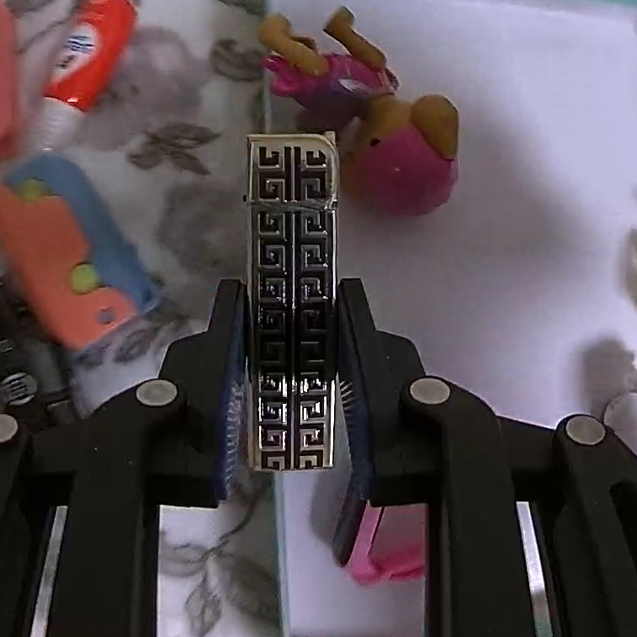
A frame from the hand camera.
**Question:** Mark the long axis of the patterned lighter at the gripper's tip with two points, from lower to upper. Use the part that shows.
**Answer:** (293, 471) and (293, 134)

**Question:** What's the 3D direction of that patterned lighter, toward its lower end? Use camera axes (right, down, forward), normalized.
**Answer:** [0.00, 0.97, 0.26]

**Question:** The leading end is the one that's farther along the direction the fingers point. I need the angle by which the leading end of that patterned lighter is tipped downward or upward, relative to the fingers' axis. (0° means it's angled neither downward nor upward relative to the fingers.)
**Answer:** up by 72 degrees

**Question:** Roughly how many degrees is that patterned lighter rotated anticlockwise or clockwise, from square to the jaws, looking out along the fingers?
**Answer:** anticlockwise by 1 degree

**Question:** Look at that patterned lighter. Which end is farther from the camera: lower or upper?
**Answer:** lower

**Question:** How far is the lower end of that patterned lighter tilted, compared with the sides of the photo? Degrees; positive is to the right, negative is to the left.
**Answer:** 0

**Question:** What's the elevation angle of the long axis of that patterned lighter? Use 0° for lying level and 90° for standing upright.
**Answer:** 18 degrees

